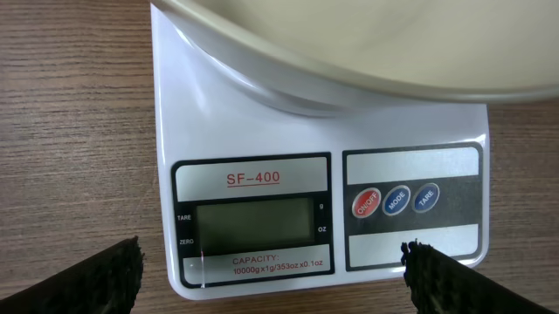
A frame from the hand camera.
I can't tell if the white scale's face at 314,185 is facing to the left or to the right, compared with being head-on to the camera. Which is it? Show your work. Normal (right, down, forward): x=0.11, y=0.05, z=-0.99
Result: Right
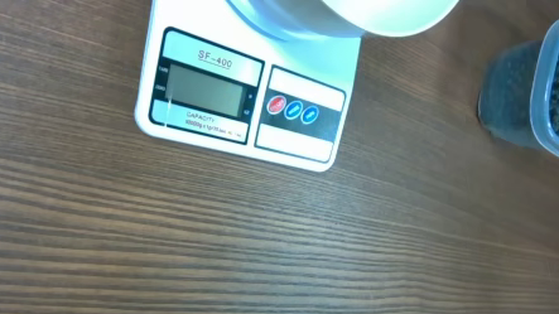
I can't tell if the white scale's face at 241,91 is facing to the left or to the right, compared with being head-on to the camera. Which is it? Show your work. Normal (right, down, forward): x=0.52, y=0.12, z=-0.84
Result: Right
